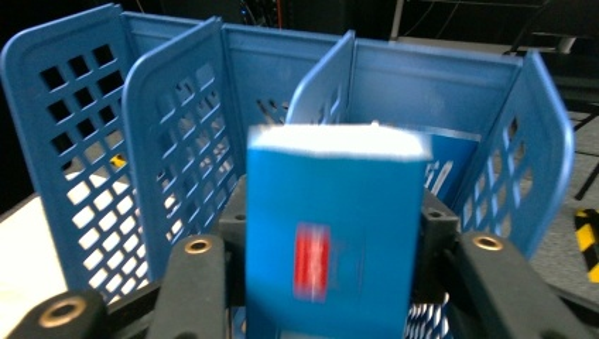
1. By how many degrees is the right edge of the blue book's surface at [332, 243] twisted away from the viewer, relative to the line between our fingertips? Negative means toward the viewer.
-8
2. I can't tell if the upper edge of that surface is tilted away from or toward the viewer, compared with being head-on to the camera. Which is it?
toward
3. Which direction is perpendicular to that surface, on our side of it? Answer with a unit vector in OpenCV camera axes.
[-0.13, 0.12, -0.98]
